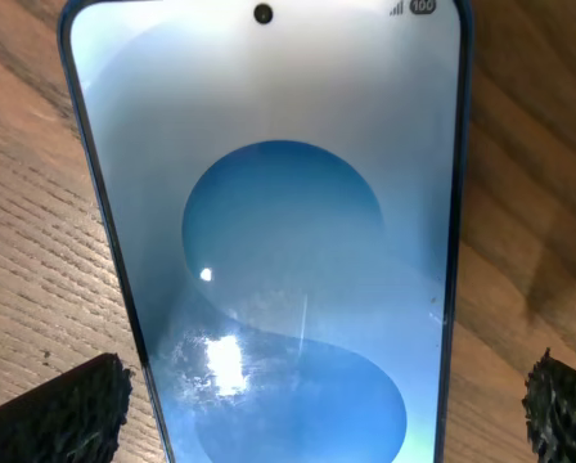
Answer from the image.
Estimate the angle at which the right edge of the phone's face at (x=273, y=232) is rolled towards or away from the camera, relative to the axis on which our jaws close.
2 degrees away
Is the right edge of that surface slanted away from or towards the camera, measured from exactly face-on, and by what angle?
6 degrees towards
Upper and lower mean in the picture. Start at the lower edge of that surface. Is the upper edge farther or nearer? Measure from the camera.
nearer
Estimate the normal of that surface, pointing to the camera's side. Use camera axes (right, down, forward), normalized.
x=-0.07, y=0.35, z=-0.94
